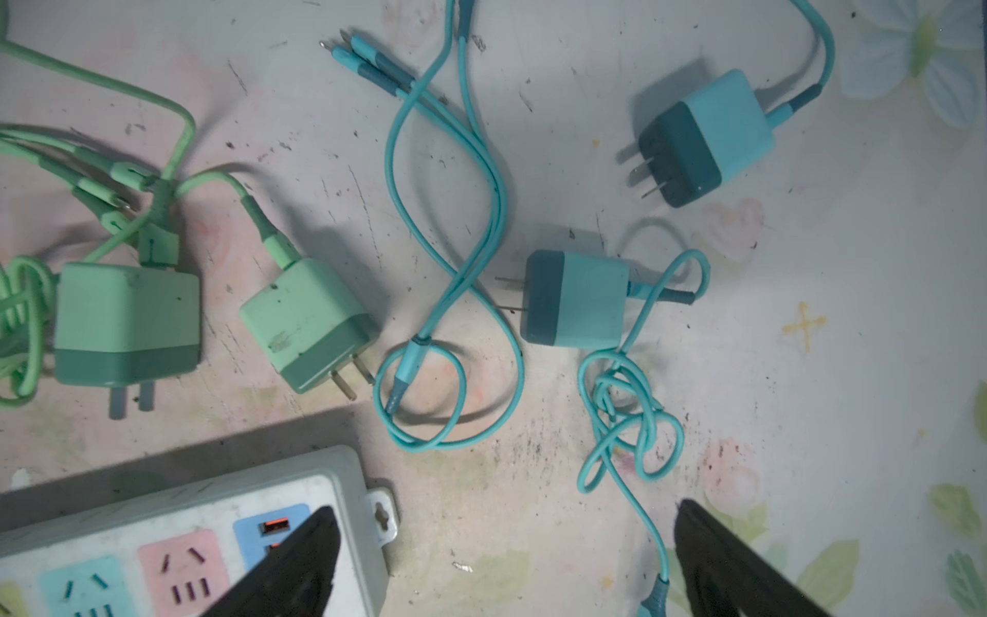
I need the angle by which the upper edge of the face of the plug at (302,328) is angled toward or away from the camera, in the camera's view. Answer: 3 degrees toward
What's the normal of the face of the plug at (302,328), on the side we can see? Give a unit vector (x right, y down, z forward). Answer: [0.03, 0.00, -1.00]
